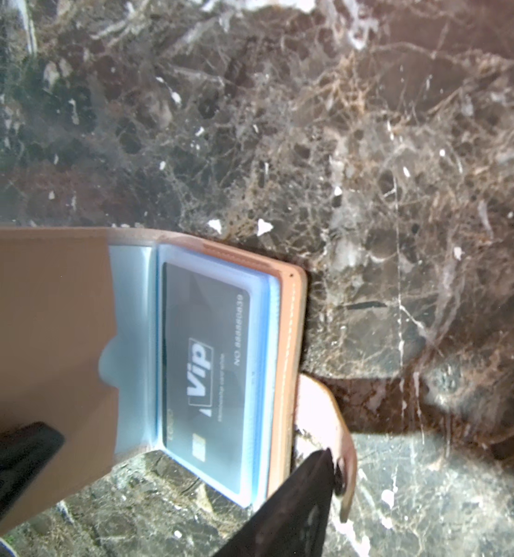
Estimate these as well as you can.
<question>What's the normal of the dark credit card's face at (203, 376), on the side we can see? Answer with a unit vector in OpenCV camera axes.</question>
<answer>x=-0.77, y=0.11, z=-0.63</answer>
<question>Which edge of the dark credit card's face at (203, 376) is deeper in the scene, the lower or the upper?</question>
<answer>The lower edge</answer>
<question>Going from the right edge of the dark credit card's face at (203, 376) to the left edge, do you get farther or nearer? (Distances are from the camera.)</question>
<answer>Farther</answer>
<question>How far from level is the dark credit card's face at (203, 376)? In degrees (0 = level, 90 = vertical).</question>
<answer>1 degree</answer>
